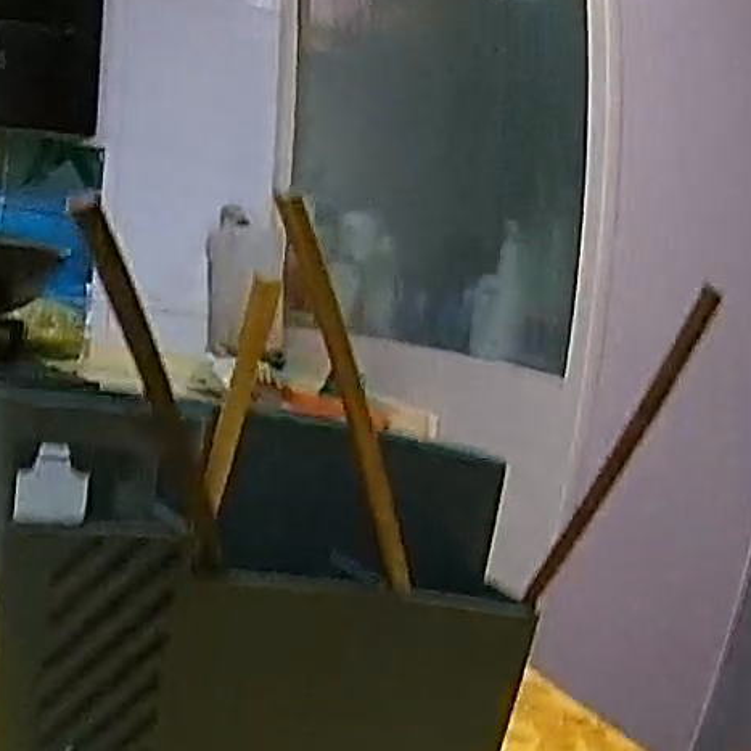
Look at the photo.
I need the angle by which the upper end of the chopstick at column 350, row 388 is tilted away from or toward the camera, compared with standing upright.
33° toward.

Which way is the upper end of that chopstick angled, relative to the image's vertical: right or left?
Left.

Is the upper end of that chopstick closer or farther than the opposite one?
Closer.

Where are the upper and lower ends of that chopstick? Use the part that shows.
column 283, row 190 and column 400, row 592

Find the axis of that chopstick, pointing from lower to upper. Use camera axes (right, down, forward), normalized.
x=-0.18, y=-0.84, z=-0.52

